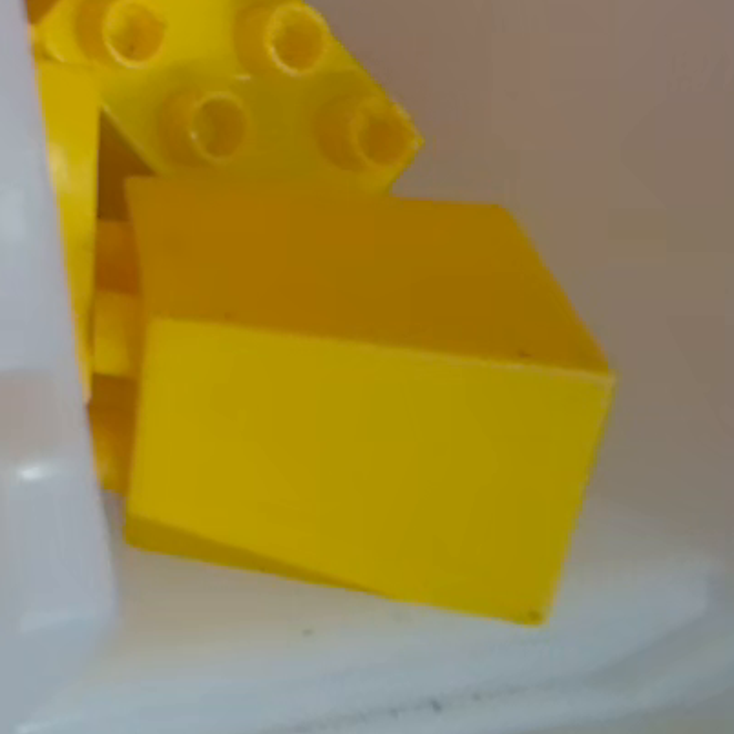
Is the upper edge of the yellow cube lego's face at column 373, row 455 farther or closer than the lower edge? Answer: Closer
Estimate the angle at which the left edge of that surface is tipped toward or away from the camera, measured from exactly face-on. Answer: 11 degrees toward
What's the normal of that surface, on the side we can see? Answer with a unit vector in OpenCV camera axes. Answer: [0.17, 0.53, -0.83]
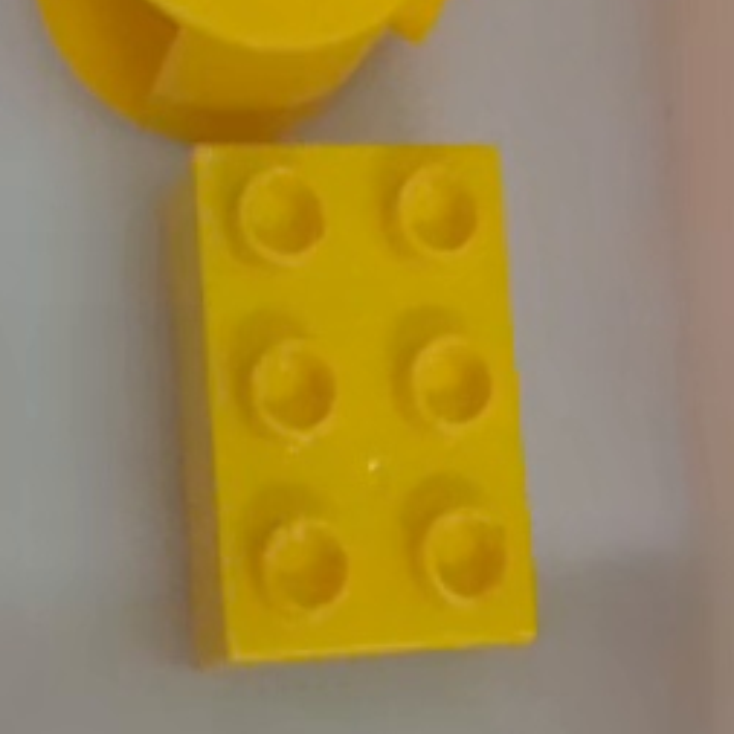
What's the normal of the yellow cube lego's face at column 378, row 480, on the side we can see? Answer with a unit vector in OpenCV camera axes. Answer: [0.24, -0.17, -0.96]
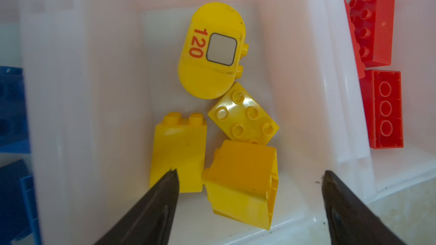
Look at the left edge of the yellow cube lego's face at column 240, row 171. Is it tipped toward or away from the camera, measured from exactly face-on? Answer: Away
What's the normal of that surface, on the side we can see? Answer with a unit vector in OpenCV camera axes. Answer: [-0.22, -0.71, -0.67]
